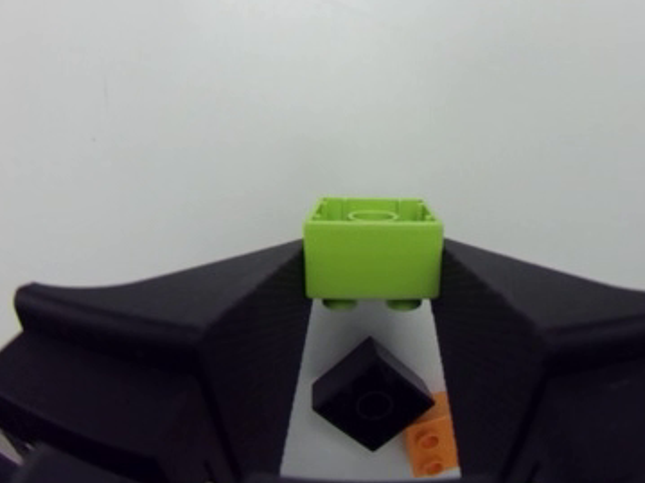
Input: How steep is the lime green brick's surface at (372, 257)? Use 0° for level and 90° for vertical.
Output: 10°
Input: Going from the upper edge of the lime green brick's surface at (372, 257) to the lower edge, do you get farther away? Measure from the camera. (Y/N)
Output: Y
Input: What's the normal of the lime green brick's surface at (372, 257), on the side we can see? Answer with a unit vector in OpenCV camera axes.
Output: x=-0.08, y=0.32, z=-0.94
